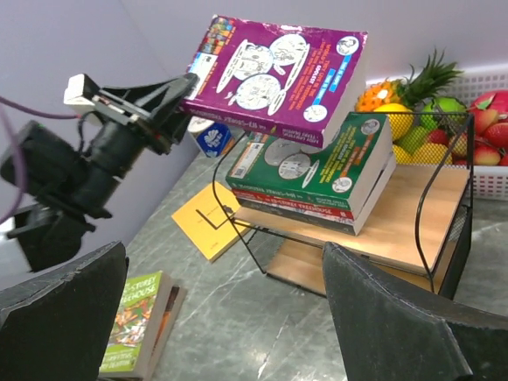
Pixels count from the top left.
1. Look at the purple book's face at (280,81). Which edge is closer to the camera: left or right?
Right.
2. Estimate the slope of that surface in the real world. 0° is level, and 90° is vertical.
23°.
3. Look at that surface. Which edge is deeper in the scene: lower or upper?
Upper.
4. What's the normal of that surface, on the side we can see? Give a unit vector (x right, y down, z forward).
x=-0.27, y=-0.39, z=-0.88
